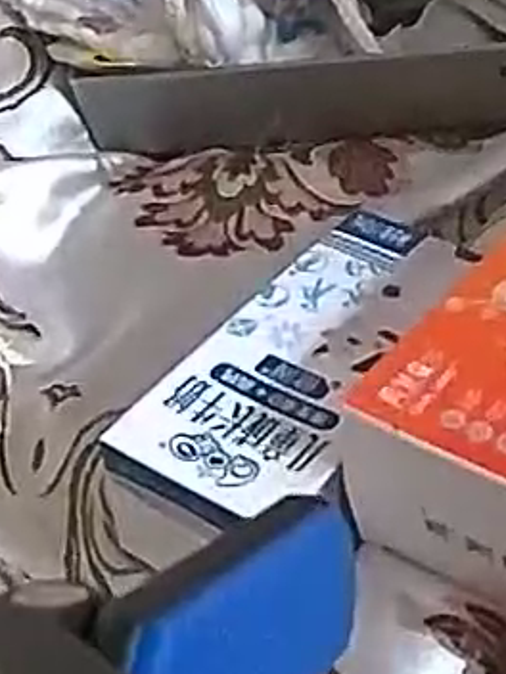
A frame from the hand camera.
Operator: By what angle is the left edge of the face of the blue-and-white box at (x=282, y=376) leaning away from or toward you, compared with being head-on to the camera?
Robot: away from me by 3°
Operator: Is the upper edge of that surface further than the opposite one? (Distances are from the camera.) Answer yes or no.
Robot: yes
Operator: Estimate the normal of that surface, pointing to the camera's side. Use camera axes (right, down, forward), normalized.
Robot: [-0.04, -0.76, -0.65]
